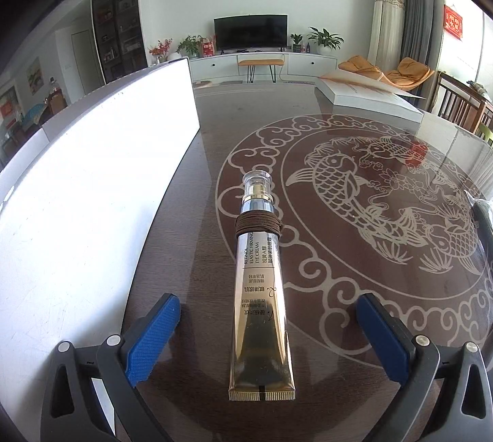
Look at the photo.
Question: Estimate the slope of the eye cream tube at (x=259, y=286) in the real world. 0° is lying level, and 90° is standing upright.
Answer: 1 degree

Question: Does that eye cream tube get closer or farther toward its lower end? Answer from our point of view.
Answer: closer

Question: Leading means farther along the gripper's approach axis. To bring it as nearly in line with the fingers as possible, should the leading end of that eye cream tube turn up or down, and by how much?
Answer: turn it 39 degrees down

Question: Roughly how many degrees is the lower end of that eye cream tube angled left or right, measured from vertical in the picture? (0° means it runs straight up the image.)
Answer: 2 degrees right

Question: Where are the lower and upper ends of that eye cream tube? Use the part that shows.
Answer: (x=265, y=402) and (x=256, y=169)

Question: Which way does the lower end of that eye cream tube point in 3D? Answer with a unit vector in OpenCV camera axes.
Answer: [-0.01, 0.77, -0.64]

